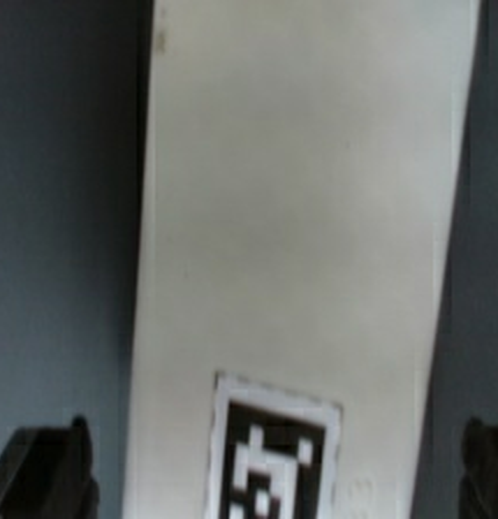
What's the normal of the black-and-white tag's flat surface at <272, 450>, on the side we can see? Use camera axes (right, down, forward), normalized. (0.00, 0.10, -0.99)
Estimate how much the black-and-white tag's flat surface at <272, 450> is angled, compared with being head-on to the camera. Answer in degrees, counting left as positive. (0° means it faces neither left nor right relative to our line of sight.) -4
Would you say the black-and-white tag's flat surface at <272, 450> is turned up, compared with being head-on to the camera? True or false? false
